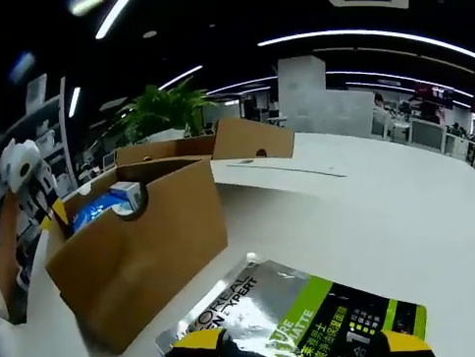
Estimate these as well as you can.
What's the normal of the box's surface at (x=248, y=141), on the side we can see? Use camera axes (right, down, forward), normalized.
(0.77, 0.16, -0.62)
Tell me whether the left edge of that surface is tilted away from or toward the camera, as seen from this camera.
Toward the camera.
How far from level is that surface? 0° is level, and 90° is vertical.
85 degrees.
